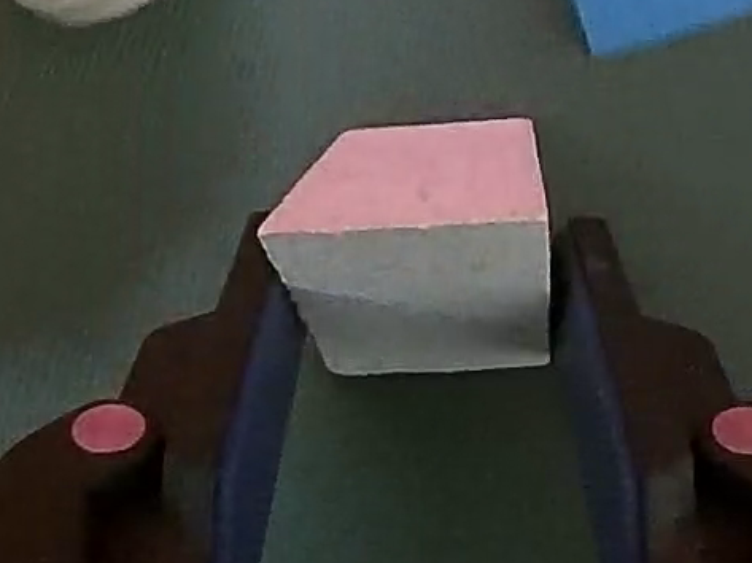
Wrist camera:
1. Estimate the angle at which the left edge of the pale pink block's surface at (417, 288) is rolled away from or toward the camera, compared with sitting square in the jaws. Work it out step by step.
Normal (right, down, forward): [-0.08, 0.71, -0.70]
Line between the fingertips: [1.00, 0.01, -0.04]
Result: 3 degrees away
